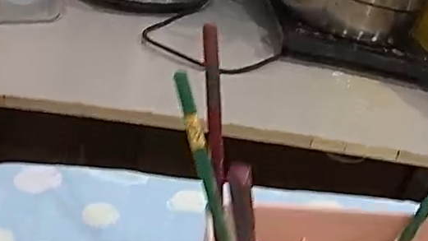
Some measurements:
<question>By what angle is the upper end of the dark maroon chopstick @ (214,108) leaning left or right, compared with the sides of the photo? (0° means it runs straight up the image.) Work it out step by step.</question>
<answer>Ends: upper (208,23); lower (220,194)
Result: 4 deg left.</answer>
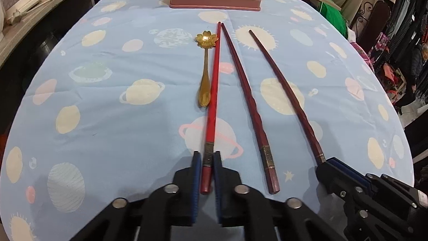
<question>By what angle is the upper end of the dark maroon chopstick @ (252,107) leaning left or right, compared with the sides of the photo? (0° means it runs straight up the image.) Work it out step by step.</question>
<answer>Ends: upper (221,23); lower (275,193)
Result: 17 deg left.</answer>
